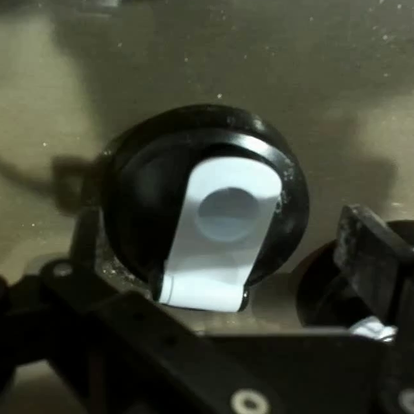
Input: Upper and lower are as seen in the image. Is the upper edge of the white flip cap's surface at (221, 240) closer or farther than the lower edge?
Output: closer
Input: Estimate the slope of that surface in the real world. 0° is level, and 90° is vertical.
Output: 3 deg
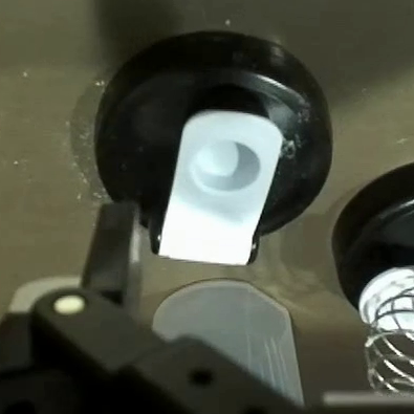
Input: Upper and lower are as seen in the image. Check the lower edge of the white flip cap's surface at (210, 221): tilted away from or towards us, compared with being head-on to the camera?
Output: away
